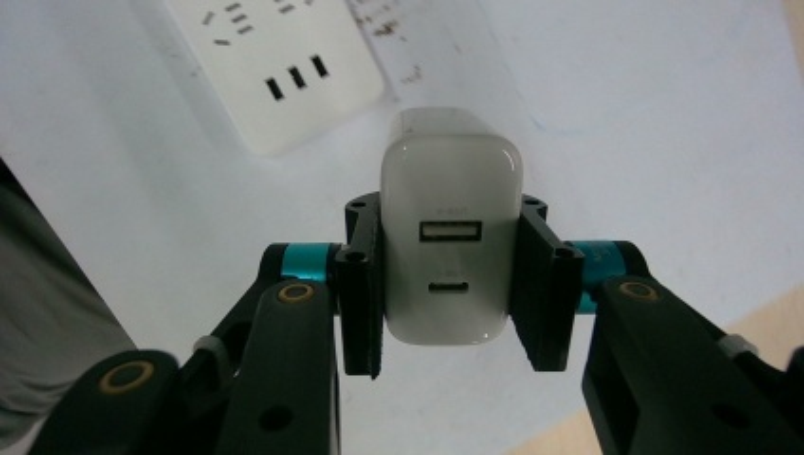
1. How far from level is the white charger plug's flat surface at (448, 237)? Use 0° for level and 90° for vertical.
12 deg.
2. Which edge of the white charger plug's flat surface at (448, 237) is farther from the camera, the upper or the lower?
Lower.
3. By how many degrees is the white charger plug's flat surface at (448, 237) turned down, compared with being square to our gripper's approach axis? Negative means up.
-1
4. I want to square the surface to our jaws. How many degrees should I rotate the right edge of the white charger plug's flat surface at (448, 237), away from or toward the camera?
0 deg.
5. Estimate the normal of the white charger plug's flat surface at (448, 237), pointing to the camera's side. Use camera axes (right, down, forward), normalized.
x=0.00, y=0.30, z=-0.95
